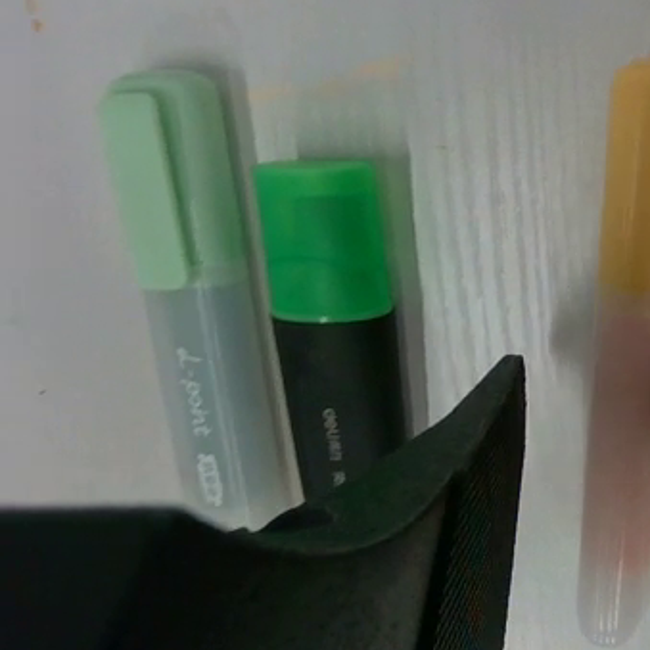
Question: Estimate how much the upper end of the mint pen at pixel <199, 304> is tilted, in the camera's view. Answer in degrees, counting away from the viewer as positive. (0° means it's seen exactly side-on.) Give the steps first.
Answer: Ends: upper <154, 70>; lower <244, 531>
Axis, lower to upper (right, down, forward): [-0.15, -0.95, -0.29]
Result: -15

